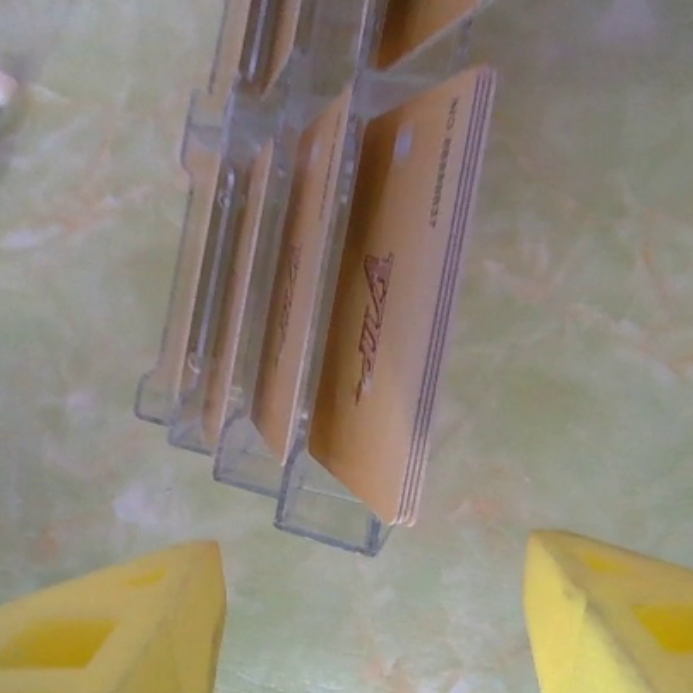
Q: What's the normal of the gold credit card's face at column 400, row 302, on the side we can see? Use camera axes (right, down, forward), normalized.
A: x=-0.89, y=-0.14, z=-0.44
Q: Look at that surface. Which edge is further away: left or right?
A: the left edge
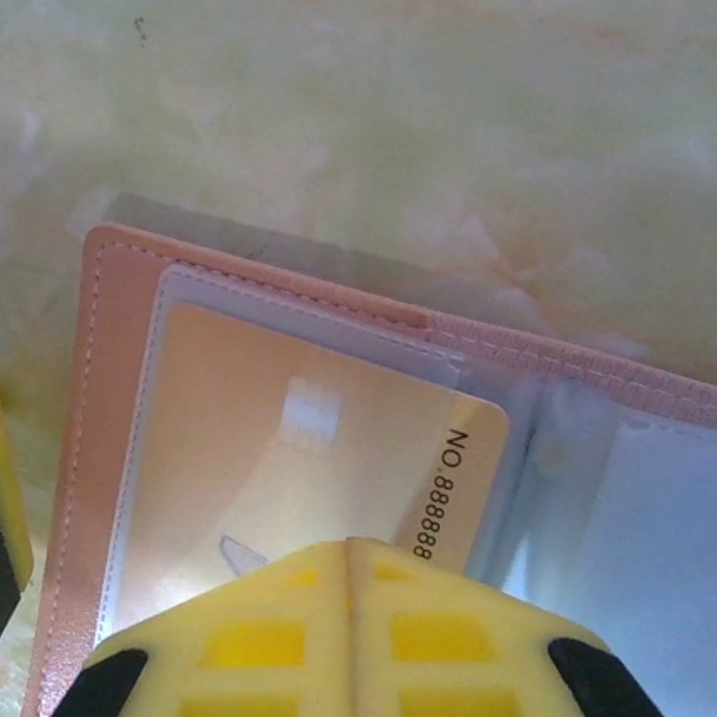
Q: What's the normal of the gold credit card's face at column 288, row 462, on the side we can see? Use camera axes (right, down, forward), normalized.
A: x=-0.30, y=0.20, z=-0.93
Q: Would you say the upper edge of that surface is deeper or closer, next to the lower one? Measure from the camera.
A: closer
